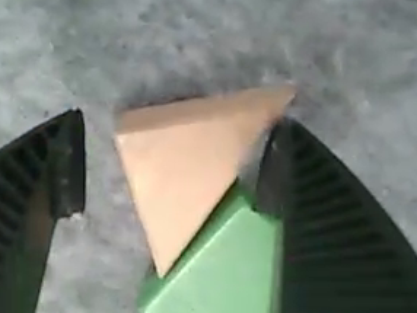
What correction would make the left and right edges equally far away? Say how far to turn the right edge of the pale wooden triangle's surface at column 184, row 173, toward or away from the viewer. turn it 5° toward the viewer
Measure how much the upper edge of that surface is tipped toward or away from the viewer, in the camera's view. 30° toward the viewer
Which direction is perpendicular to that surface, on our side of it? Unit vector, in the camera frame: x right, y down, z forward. [0.12, 0.47, -0.87]
